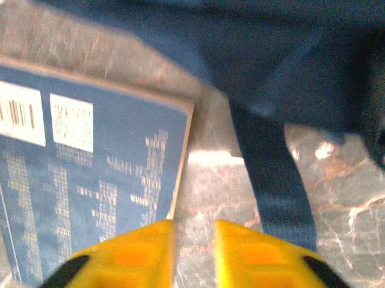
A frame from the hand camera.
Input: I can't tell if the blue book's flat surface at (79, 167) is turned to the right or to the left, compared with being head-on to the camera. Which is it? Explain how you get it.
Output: Normal (right, down, forward): (-0.21, 0.37, -0.90)
Result: Left
